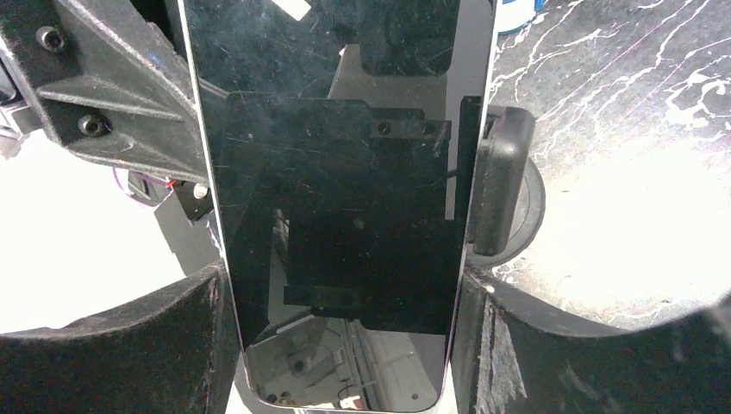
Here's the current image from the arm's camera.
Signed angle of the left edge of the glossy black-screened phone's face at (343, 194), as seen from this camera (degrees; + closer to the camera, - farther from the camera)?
-9
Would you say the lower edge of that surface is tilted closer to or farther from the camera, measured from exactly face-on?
farther from the camera
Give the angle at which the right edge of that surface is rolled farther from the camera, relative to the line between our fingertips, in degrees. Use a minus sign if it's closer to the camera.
-6
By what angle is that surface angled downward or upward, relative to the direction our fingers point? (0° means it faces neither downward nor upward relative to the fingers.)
25° upward
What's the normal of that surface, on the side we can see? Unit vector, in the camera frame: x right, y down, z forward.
(-0.10, 0.40, -0.91)
